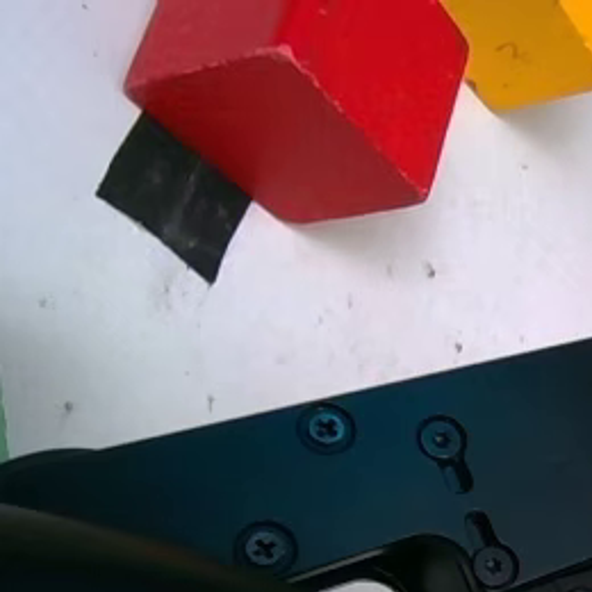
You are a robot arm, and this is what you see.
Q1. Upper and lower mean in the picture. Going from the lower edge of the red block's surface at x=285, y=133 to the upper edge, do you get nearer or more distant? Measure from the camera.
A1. Nearer

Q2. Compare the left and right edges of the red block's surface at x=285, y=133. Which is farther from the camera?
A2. Left

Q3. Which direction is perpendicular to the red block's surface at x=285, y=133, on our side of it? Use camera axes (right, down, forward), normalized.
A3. [-0.29, 0.86, -0.42]

